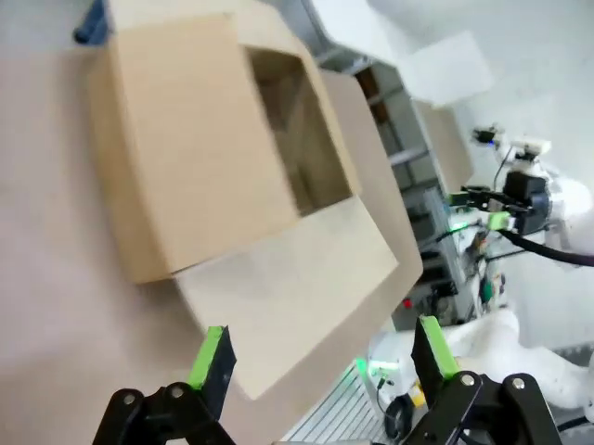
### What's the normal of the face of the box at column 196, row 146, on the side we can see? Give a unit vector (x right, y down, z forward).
(0.38, -0.11, -0.92)

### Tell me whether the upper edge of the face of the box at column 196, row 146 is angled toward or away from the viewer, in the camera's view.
Away.

